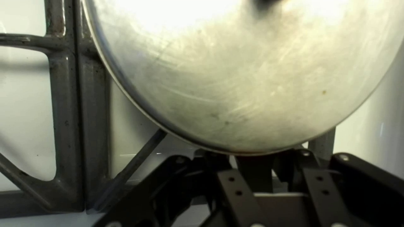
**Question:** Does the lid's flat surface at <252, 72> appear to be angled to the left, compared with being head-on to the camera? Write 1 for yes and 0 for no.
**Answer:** 0

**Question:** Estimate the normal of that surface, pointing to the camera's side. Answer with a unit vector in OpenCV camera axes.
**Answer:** x=0.16, y=0.18, z=-0.97

